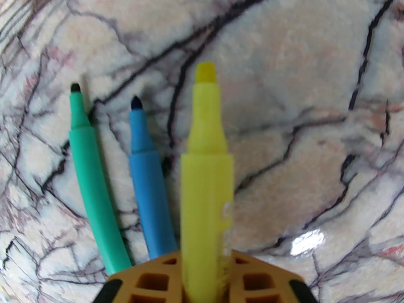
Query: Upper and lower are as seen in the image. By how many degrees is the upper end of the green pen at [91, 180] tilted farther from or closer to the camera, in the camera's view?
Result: Closer to the camera by 6 degrees
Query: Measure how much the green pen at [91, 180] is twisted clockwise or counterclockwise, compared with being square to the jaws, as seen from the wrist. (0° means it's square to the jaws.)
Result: Counterclockwise by 13 degrees
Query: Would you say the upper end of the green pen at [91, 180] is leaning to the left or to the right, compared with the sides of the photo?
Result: To the left
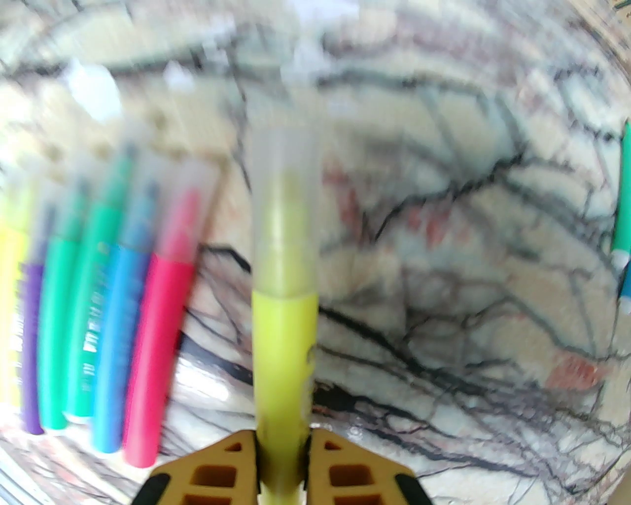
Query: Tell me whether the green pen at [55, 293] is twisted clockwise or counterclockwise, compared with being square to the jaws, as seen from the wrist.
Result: Clockwise
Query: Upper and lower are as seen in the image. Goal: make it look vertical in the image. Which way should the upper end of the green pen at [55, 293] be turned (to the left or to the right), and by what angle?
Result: Turn it to the left by 7 degrees
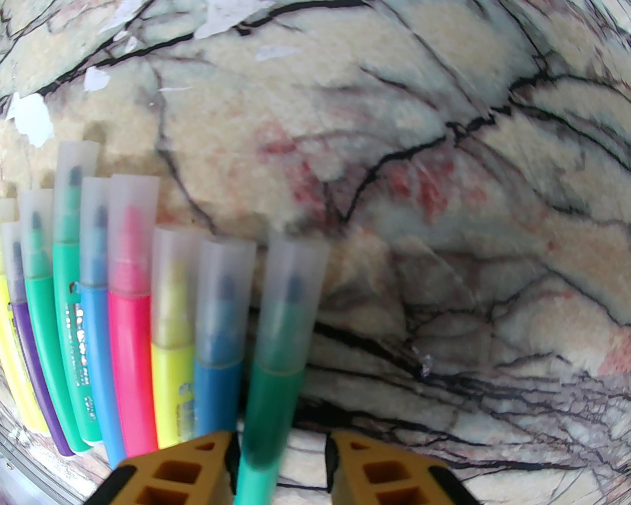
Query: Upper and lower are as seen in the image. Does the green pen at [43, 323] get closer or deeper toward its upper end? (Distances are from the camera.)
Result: Closer
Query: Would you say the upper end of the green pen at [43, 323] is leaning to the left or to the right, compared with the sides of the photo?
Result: To the left
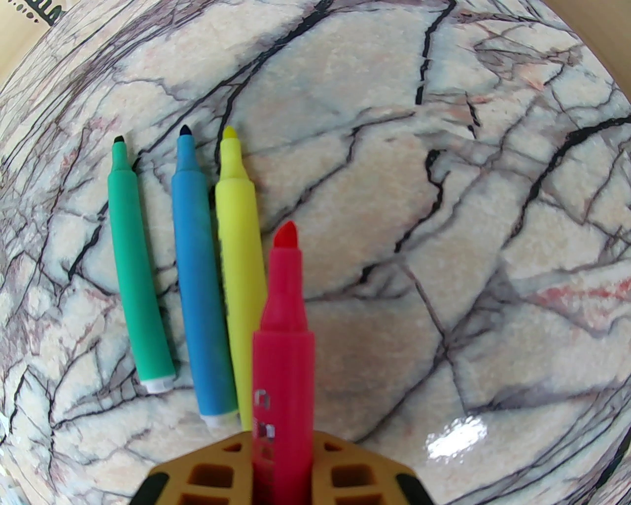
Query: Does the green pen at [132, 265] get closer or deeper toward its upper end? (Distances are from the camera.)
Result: Deeper
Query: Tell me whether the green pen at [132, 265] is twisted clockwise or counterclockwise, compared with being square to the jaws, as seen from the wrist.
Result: Counterclockwise
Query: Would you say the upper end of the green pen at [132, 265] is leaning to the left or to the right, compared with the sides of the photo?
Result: To the left
